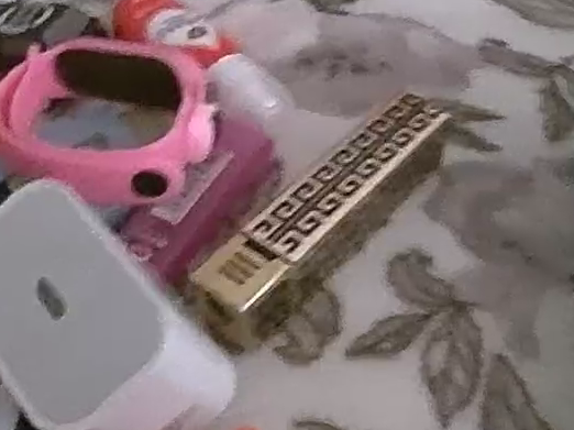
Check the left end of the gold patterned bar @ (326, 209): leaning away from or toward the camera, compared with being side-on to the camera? Toward.
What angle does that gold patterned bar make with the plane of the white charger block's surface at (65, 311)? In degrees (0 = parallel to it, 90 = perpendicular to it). 18 deg.
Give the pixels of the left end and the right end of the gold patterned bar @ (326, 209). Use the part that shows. (212, 318) and (443, 105)
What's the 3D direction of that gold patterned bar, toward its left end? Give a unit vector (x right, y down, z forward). [-0.65, 0.60, -0.47]
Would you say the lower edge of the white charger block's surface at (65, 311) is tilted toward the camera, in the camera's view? Yes.
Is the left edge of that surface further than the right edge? Yes.
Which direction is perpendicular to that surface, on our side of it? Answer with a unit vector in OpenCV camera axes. [-0.18, -0.38, -0.91]
